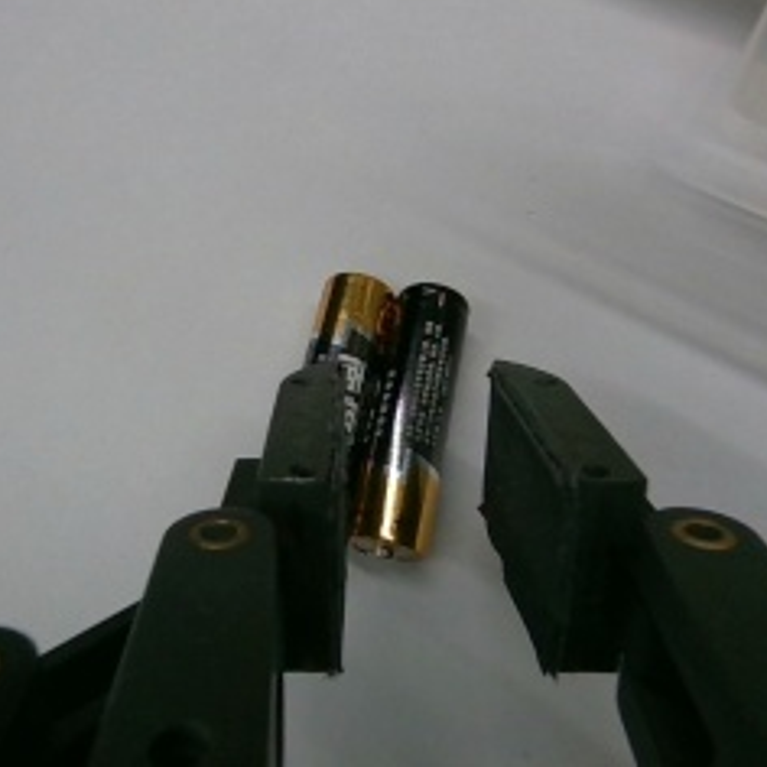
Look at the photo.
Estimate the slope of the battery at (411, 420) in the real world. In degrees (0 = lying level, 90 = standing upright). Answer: 0°
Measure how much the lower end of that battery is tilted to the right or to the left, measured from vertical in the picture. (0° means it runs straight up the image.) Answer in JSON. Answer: {"direction": "left", "degrees": 13}
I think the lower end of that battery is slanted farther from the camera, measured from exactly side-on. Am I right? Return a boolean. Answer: false
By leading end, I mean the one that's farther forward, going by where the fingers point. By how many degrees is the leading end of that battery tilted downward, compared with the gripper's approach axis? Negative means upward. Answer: -49
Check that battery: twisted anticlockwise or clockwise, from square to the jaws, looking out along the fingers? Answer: clockwise
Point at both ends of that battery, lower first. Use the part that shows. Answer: (379, 556) and (442, 285)
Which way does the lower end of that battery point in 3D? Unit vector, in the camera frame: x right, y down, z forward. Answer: (-0.23, 0.89, -0.39)
